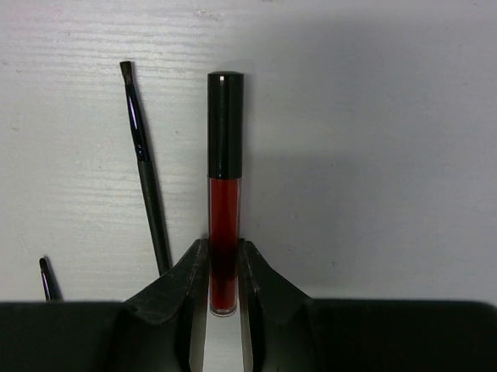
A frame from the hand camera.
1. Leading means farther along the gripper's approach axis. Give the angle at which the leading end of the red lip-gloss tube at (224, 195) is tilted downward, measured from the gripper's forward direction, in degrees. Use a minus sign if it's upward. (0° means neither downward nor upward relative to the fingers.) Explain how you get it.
Ends: upper (226, 72); lower (222, 316)
Axis, lower to upper (right, down, forward): x=0.04, y=-0.94, z=-0.33
Fingers: x=-0.04, y=-0.72, z=0.69
Result: -63
